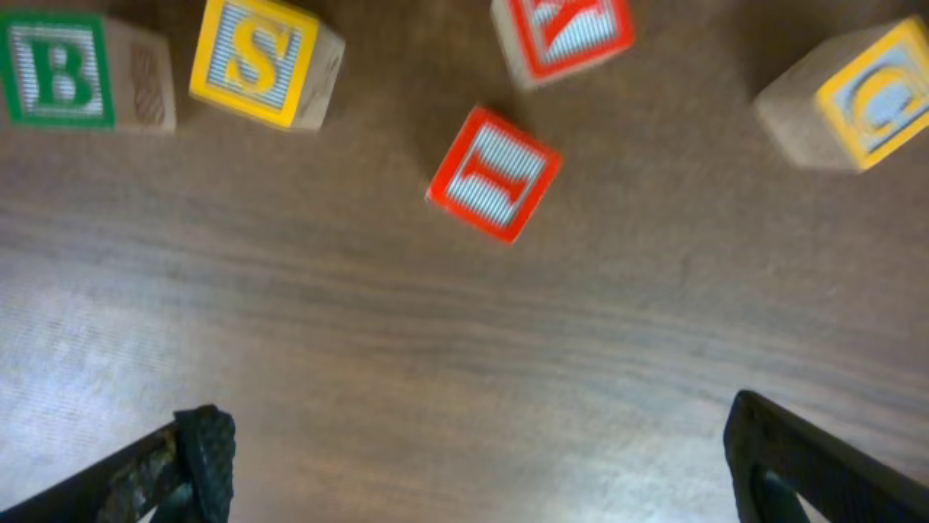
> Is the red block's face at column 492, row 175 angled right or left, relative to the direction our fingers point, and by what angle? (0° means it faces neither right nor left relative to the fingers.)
0°
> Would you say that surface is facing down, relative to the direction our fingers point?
no
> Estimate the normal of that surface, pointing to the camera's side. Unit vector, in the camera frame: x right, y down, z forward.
(0.00, 0.23, -0.97)
